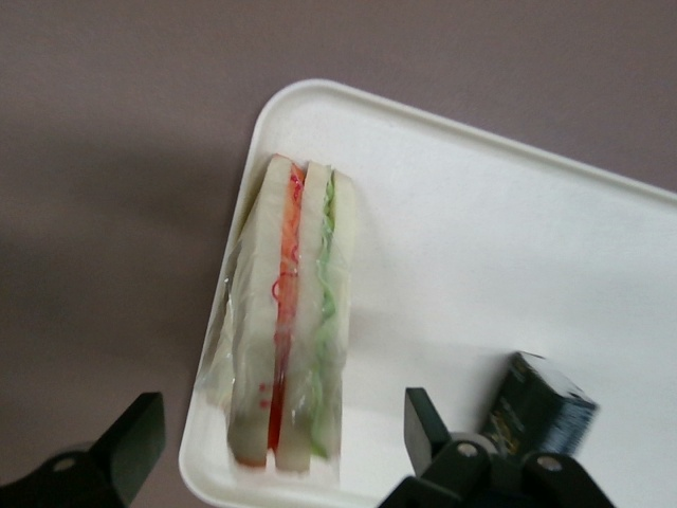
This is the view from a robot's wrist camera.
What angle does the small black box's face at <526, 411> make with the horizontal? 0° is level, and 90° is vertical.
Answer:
87 degrees
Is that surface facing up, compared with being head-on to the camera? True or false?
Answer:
True
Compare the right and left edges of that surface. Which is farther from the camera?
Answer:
Left
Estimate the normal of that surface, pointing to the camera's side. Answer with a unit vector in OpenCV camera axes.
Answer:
[-0.95, -0.28, -0.14]
